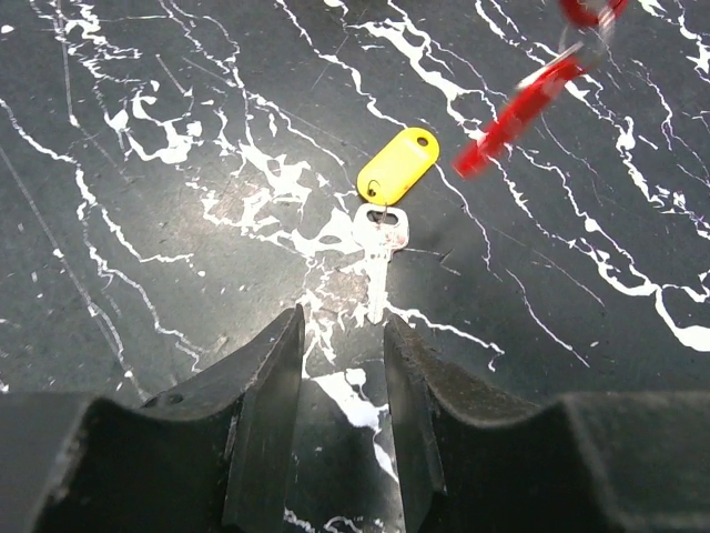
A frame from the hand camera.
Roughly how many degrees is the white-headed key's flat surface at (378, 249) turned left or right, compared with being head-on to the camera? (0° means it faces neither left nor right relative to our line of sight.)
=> 10 deg right
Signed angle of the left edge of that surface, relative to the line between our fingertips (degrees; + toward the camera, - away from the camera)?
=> 6
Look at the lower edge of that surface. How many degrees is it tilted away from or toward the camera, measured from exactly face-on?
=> 19 deg toward
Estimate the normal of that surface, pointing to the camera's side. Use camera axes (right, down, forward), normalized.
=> (0.11, -0.28, -0.95)
